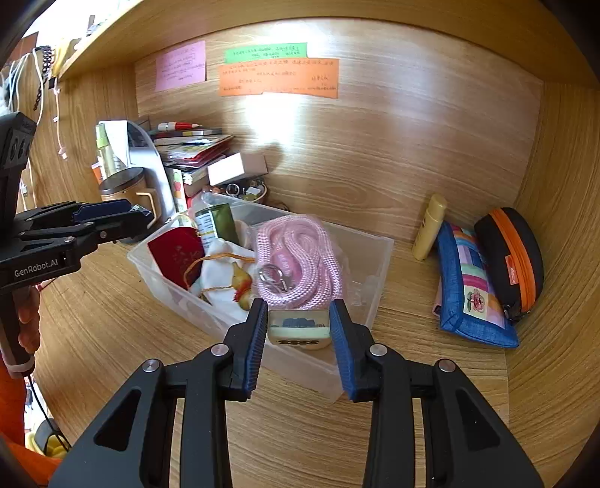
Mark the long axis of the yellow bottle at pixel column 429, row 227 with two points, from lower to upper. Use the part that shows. column 417, row 259 and column 440, row 194
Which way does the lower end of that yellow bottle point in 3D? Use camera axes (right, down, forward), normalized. x=-0.03, y=0.80, z=0.60
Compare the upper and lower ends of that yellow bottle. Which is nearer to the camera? The upper end
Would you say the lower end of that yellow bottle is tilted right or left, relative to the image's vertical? Left
